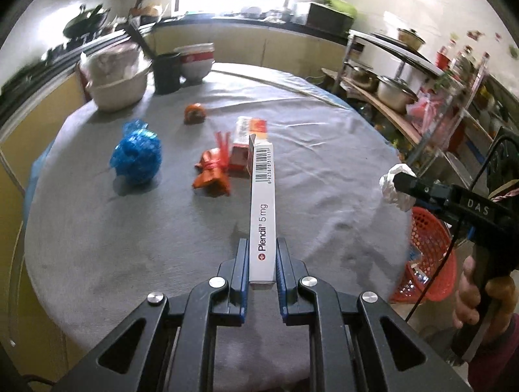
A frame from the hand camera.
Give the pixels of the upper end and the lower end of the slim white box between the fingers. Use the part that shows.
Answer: (264, 134) and (262, 283)
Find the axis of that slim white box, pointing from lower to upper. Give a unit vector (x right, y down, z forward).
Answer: (0.03, -0.83, 0.55)
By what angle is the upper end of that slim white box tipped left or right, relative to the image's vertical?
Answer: right by 1°
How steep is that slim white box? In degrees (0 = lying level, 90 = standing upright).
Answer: 4°
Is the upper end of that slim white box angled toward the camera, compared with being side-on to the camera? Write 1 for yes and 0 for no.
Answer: 0
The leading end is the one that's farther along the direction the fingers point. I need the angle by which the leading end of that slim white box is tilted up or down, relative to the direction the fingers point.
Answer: up by 40°
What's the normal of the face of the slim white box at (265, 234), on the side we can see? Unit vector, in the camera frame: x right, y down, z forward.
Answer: (0.01, -0.56, -0.83)
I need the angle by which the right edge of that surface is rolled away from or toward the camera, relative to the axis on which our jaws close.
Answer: toward by 1°
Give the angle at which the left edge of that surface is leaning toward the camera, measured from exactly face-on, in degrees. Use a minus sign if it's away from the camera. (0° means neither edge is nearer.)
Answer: 2
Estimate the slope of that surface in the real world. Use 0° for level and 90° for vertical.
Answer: 9°
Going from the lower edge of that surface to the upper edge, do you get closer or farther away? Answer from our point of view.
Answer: farther away
